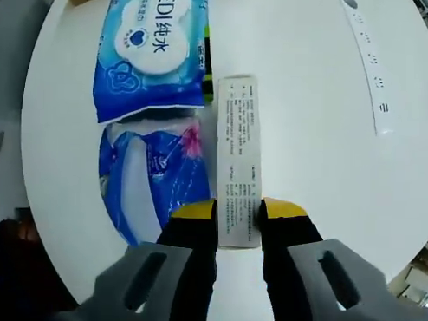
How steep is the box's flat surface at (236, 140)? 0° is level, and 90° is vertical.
14°

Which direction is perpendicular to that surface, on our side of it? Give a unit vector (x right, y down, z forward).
(-0.19, -0.01, -0.98)

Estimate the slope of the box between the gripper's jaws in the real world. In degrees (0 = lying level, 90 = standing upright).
9°

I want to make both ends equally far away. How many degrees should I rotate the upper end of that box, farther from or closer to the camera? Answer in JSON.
{"turn": "closer", "degrees": 4}

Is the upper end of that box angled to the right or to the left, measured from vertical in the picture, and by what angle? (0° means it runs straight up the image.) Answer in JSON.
{"direction": "right", "degrees": 1}

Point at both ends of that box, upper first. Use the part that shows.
(241, 76) and (238, 247)

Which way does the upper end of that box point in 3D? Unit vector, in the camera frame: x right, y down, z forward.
(0.04, -1.00, 0.06)

